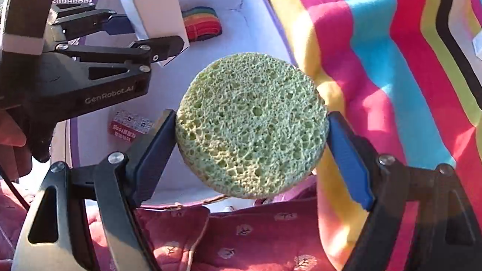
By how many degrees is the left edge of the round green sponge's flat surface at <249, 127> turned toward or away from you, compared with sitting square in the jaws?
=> 0 degrees
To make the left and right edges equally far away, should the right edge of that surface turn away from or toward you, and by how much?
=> 0 degrees
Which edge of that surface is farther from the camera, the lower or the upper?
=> the upper edge
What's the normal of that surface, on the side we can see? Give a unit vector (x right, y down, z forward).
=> [-0.03, -0.21, -0.98]
